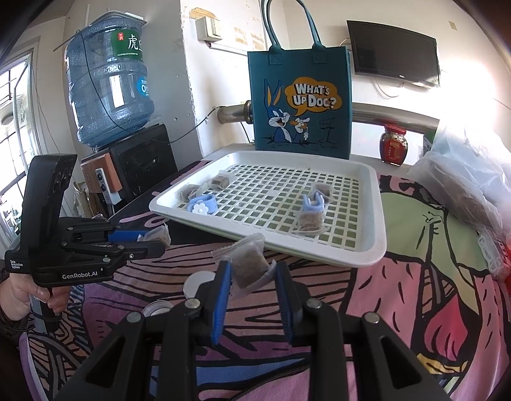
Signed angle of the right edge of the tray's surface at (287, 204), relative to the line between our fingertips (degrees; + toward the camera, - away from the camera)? 6
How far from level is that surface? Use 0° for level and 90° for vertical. 0 deg
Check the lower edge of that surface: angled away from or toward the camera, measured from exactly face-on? toward
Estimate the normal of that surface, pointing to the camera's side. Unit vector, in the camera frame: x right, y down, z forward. [-0.10, -0.86, -0.50]
